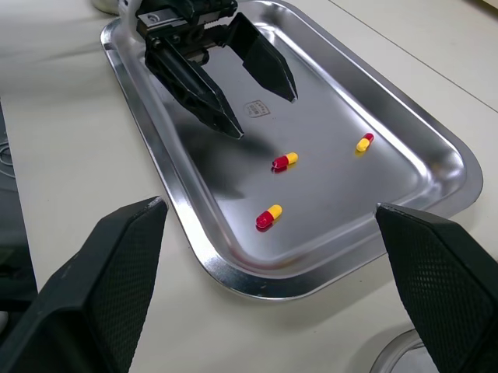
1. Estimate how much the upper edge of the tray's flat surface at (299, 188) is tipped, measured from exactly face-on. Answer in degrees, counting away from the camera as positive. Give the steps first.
Normal (right, down, forward): (0.07, -0.58, -0.81)
Result: 36
